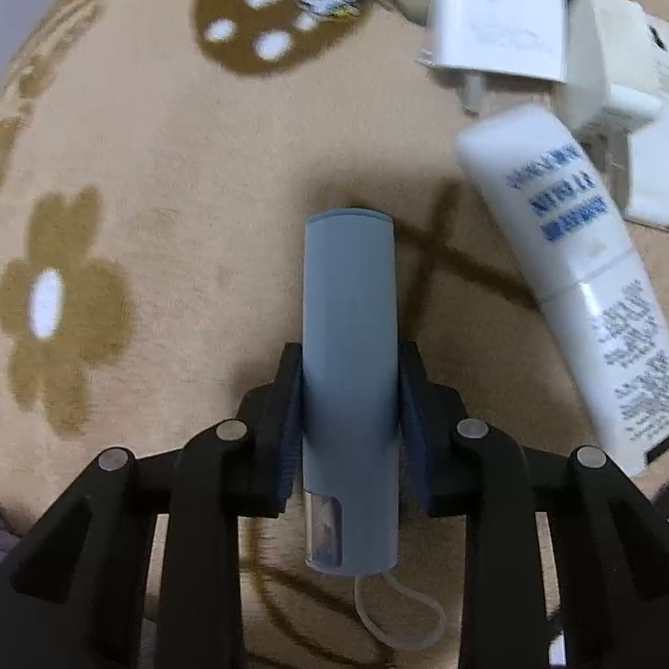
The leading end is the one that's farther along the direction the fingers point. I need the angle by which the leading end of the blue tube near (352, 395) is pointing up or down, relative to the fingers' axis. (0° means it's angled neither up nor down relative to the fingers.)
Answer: up by 58 degrees
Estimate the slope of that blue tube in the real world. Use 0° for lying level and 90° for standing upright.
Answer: 4 degrees
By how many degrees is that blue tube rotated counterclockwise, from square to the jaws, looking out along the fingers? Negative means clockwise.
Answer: 1
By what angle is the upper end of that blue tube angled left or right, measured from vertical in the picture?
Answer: left by 1 degree
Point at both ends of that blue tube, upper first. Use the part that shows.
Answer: (350, 208) and (354, 578)
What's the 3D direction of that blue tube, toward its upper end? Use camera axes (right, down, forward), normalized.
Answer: (0.00, -1.00, 0.09)
